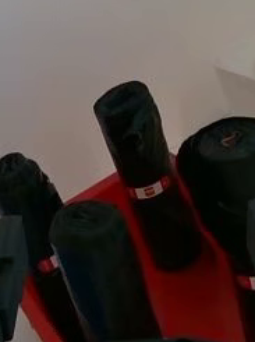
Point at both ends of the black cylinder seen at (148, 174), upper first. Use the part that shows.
(114, 88) and (185, 266)
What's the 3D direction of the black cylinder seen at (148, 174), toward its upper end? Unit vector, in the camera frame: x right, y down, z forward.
[-0.33, -0.77, -0.55]
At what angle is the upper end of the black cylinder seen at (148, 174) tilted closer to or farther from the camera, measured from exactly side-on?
Closer to the camera by 35°.
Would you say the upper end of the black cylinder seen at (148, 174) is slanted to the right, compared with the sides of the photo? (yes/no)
No.
